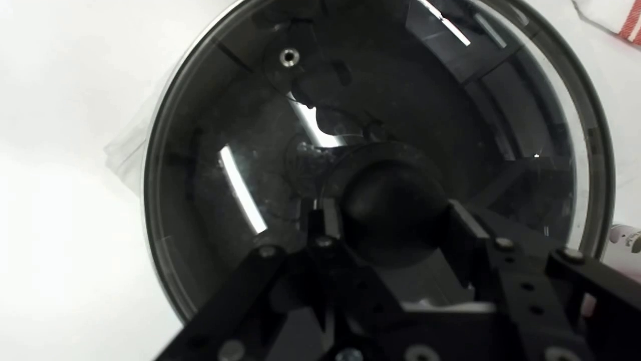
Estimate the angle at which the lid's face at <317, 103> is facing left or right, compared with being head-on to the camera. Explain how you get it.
Normal (right, down, forward): x=0.01, y=0.02, z=-1.00
Result: 0 deg.
